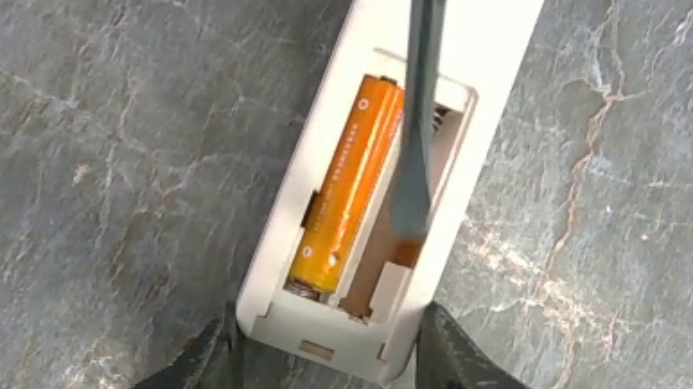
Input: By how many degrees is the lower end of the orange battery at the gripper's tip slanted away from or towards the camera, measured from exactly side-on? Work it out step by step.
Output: Ends: lower (308,290); upper (390,79)
Axis, upper to lower (right, down, forward): [-0.36, 0.93, -0.03]
Result: Towards by 3 degrees.
